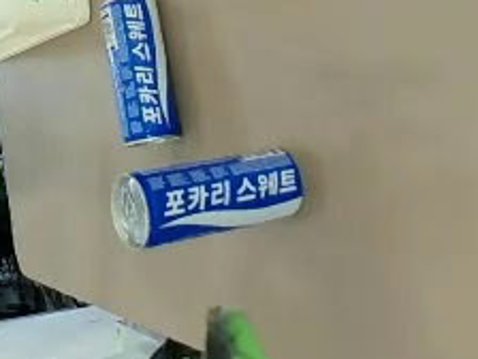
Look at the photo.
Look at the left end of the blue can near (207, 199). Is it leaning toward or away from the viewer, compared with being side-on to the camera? toward the viewer
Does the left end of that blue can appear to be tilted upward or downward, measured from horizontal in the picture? downward
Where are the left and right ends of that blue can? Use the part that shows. (113, 215) and (302, 181)
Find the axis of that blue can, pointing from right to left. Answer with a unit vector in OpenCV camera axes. [-0.87, 0.15, -0.47]
